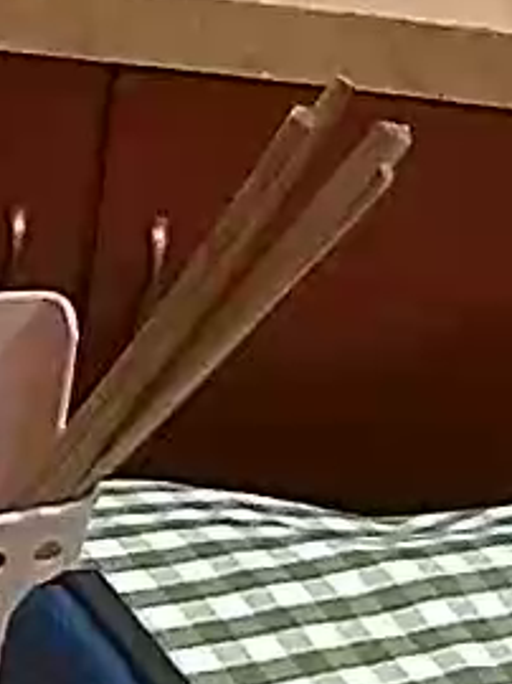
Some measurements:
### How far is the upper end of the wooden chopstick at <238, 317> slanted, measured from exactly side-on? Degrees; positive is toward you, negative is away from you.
23

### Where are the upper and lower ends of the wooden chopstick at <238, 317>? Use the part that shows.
<402, 123> and <64, 503>

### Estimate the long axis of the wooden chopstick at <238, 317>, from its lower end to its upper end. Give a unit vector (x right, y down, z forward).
x=0.64, y=-0.66, z=-0.38

